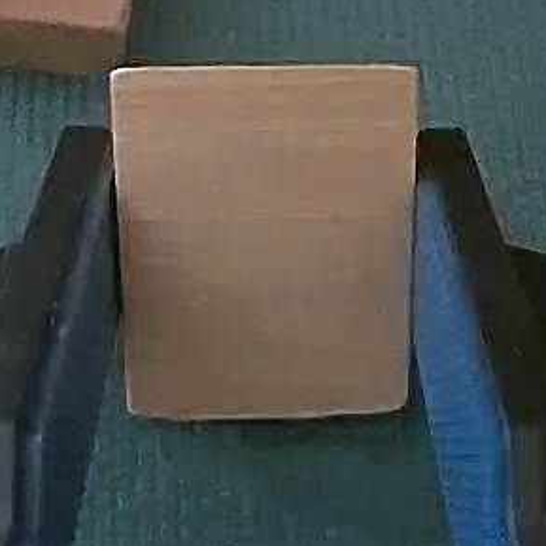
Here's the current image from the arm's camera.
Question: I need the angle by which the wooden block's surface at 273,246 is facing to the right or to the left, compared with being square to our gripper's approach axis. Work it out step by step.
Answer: Normal (right, down, forward): x=0.03, y=0.45, z=-0.89
Fingers: x=-0.01, y=-0.58, z=0.81
Result: right by 1 degree

